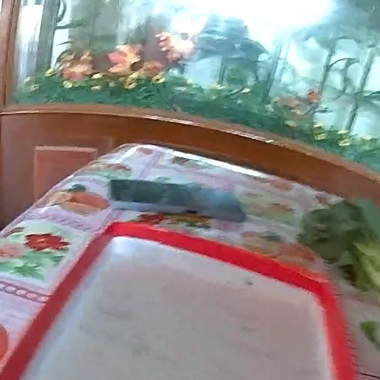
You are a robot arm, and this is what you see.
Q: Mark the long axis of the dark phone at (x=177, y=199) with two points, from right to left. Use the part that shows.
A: (x=247, y=210) and (x=107, y=192)
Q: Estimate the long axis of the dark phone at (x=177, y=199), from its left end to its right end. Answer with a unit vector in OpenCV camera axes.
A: x=0.96, y=0.15, z=0.24
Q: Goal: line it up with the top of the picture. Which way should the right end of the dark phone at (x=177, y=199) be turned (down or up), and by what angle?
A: Turn it 7° up.
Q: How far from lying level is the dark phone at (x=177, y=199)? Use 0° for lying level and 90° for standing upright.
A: 1°.
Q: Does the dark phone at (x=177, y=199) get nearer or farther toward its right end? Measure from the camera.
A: Farther.
